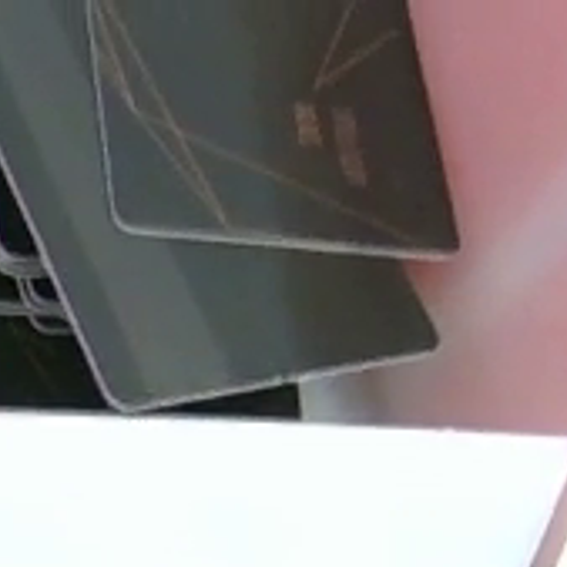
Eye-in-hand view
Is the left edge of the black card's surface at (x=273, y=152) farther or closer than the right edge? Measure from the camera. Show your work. Normal (right, down, forward): x=0.40, y=-0.60, z=-0.70
Result: closer
